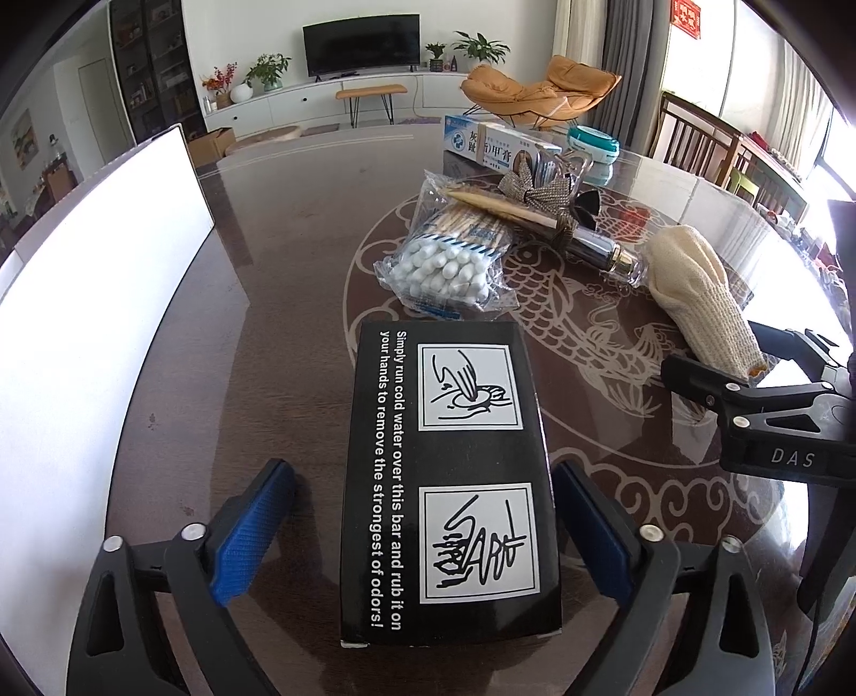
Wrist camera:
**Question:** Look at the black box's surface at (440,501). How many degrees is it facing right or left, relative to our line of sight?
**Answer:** 3° right.

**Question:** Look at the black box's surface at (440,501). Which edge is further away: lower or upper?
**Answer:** The upper edge.

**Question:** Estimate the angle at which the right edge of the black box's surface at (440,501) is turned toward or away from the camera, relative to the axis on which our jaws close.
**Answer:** 1° toward the camera.

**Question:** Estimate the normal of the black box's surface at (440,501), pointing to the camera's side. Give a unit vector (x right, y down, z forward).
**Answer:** (0.02, -0.61, -0.79)

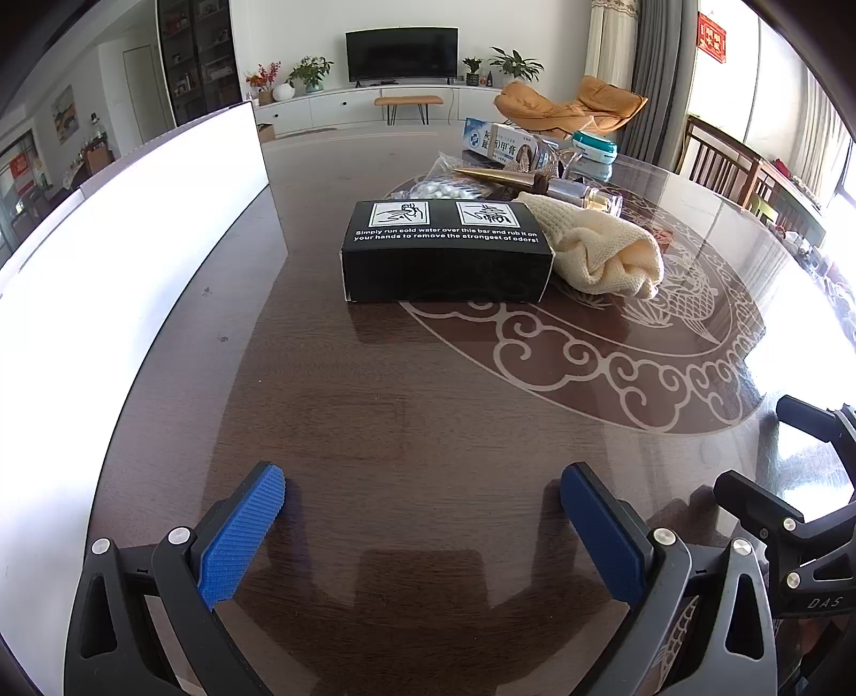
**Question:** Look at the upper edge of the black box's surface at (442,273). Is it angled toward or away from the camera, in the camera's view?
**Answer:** Toward the camera.

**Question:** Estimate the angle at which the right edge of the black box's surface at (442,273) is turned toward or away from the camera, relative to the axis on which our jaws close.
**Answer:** 0°.

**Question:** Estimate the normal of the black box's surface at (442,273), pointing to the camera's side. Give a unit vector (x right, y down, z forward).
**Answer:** (0.02, 0.76, -0.65)

